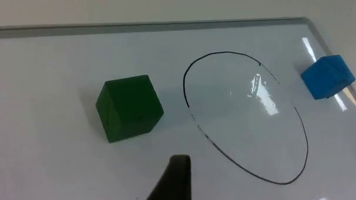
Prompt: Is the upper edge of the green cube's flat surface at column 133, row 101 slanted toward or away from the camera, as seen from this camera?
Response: away

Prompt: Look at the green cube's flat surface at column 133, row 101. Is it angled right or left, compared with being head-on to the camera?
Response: right

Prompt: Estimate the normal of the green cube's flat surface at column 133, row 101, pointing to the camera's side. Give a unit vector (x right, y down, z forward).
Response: (0.35, -0.47, -0.81)

